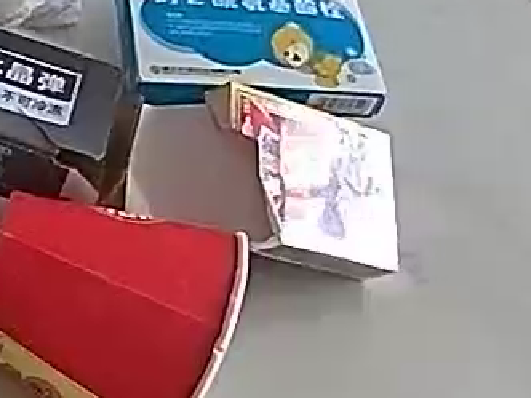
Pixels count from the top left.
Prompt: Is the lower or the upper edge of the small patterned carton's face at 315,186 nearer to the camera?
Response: lower

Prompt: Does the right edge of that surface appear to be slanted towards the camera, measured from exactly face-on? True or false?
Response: false

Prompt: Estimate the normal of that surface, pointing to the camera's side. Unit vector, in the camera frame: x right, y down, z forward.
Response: (0.63, -0.29, -0.72)

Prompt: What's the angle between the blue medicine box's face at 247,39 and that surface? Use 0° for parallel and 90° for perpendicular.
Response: 23 degrees

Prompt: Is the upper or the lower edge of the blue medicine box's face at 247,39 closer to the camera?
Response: lower

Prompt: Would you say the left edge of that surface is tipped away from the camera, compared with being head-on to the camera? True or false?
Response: false

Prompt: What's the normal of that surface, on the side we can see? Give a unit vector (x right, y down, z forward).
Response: (0.30, -0.51, -0.81)

